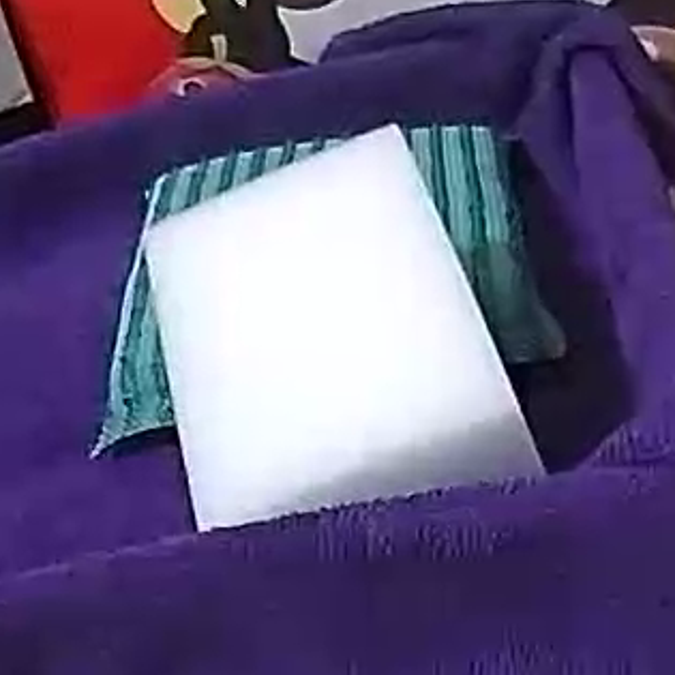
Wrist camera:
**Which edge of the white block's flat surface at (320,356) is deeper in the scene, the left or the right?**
left

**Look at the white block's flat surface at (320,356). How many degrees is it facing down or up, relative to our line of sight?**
42 degrees up

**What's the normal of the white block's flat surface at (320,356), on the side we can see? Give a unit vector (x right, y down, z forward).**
x=-0.35, y=-0.64, z=-0.69

